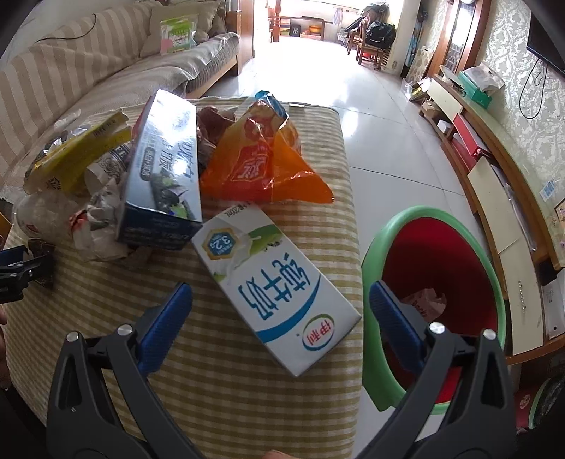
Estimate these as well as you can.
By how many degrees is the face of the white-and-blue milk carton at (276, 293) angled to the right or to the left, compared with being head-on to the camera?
0°
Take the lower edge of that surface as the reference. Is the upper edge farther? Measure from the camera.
Yep
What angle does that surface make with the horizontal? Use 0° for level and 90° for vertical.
2°
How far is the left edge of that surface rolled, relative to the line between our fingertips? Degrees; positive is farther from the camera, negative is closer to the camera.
-1
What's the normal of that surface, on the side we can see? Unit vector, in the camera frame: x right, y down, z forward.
x=0.03, y=-0.52, z=-0.86
